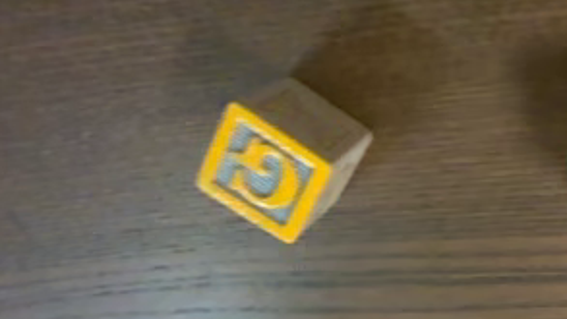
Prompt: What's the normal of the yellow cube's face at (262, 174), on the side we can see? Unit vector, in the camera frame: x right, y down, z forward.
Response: x=-0.47, y=0.31, z=-0.82

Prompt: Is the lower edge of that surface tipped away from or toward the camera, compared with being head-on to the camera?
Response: Away.

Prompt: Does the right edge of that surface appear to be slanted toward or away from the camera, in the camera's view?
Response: Toward.

